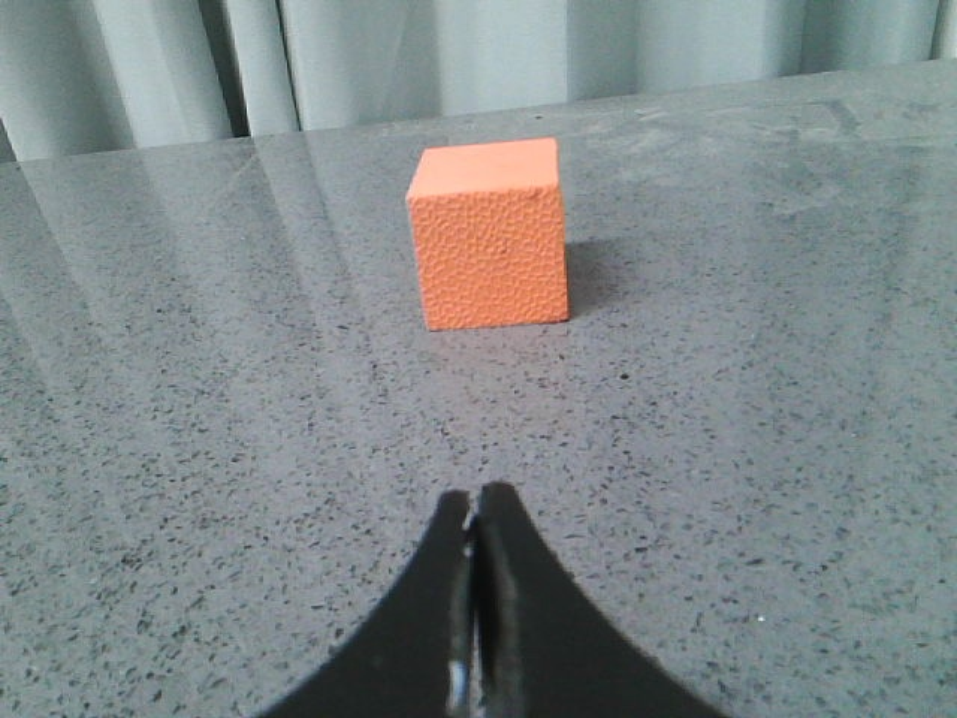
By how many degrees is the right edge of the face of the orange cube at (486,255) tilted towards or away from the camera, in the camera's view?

3 deg towards

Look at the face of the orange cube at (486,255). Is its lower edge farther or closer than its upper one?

farther

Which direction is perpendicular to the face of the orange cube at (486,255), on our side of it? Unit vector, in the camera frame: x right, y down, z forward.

[-0.05, 0.54, -0.84]

